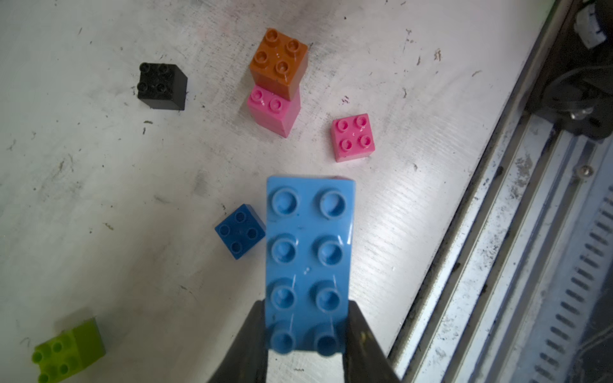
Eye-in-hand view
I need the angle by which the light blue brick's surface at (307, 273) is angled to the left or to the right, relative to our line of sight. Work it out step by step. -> Normal (right, down, forward): x=0.03, y=0.09, z=-1.00
Result: To the right by 2°.
